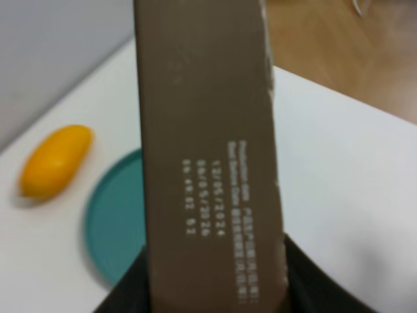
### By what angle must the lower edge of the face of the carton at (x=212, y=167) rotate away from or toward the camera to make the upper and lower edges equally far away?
turn it away from the camera by 2°

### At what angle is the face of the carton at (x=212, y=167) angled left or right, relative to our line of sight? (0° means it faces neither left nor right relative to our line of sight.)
0°

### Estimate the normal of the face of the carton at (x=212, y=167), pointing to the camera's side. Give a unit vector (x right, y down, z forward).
[-0.02, -0.07, -1.00]

